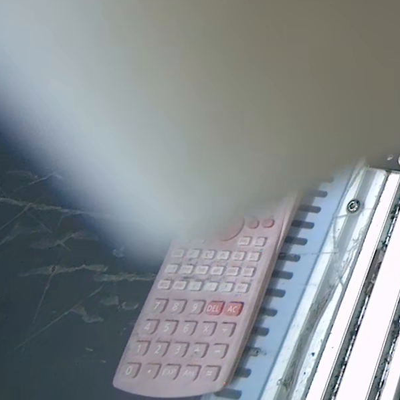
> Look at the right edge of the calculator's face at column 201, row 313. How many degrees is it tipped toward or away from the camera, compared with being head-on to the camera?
35° toward
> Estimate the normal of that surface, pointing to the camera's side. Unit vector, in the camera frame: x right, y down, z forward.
x=-0.59, y=-0.16, z=-0.79
